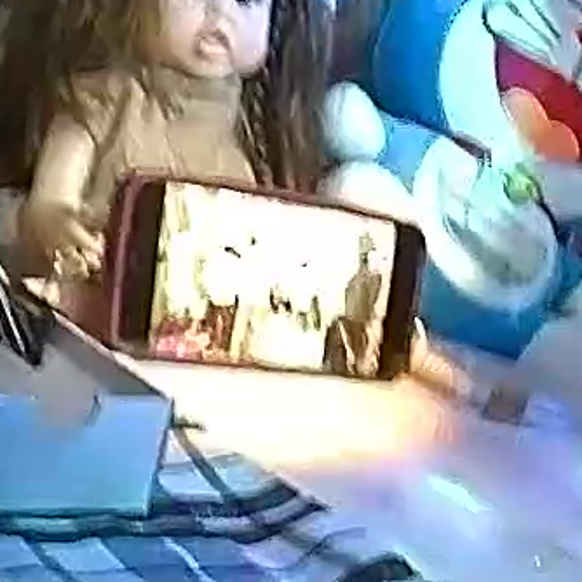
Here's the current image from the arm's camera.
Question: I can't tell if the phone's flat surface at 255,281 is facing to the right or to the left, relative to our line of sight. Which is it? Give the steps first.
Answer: Normal (right, down, forward): x=0.60, y=0.12, z=-0.79
Result: right

